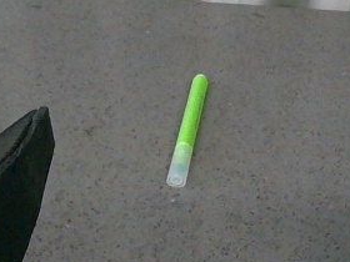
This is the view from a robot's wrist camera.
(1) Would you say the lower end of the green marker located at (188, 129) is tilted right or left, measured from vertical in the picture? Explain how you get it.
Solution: Ends: lower (175, 187); upper (202, 74)
Result: Left
